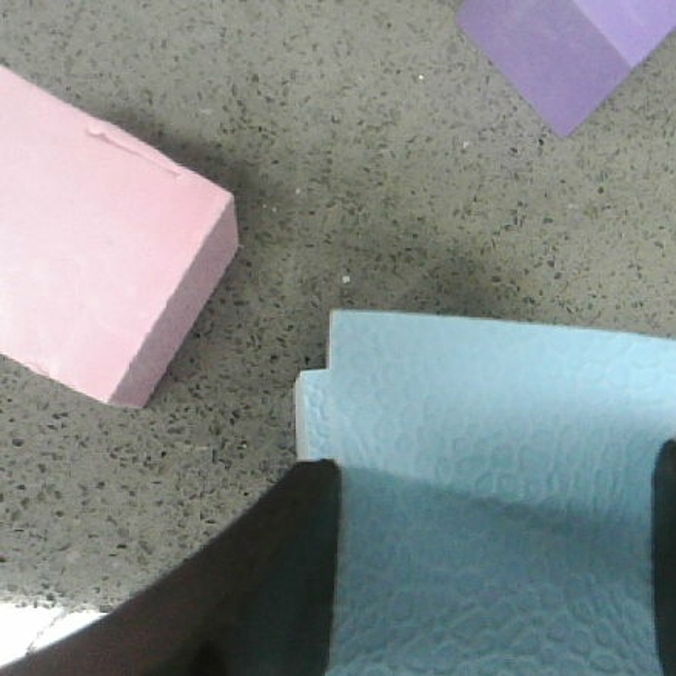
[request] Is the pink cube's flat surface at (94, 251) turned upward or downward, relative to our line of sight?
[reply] Upward.
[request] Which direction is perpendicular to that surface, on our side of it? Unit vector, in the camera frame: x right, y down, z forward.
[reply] (0.09, -0.12, -0.99)
